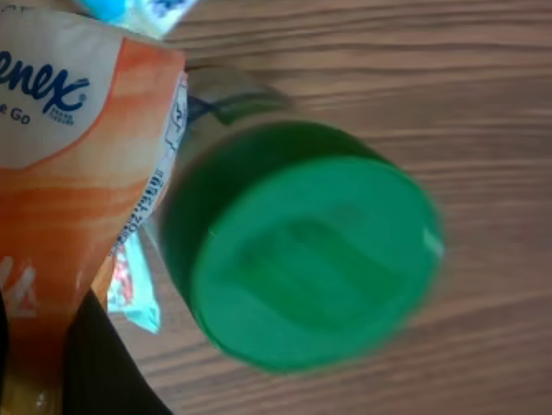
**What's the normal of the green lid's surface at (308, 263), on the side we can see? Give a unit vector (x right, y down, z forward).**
[0.42, 0.48, -0.77]

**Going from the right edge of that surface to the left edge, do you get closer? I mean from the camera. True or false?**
True

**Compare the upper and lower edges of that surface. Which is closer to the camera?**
The upper edge

